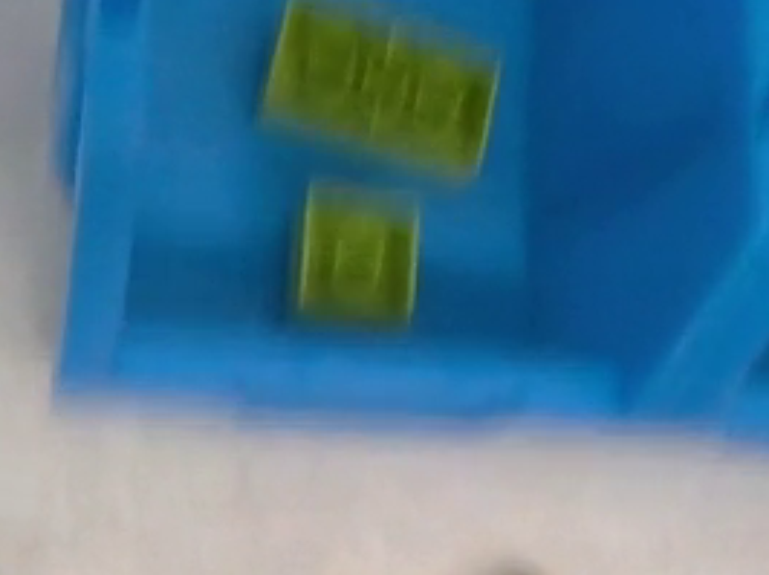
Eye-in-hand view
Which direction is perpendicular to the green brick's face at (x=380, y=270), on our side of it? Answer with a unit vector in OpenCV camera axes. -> [0.37, -0.05, -0.93]
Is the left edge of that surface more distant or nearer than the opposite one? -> nearer
